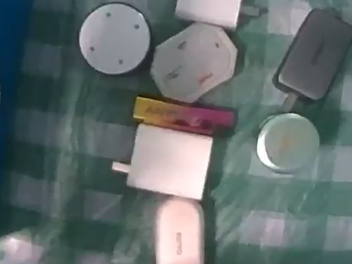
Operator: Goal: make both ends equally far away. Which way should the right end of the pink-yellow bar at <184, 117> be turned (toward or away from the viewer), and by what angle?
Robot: turn it 3° away from the viewer
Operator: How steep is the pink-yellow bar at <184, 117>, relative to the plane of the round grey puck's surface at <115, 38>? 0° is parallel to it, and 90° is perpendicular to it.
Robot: 1°
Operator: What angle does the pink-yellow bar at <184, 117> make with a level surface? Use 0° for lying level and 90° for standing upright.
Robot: 1°
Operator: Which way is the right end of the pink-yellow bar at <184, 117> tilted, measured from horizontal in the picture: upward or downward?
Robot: down
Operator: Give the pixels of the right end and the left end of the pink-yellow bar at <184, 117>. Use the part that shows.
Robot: <235, 124> and <133, 109>
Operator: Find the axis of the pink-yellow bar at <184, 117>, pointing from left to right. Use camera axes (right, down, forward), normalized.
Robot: (0.99, 0.15, -0.07)
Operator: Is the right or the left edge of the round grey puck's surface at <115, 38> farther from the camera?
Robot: left
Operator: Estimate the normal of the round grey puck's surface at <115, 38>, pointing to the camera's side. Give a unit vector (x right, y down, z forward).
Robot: (-0.09, 0.02, -1.00)
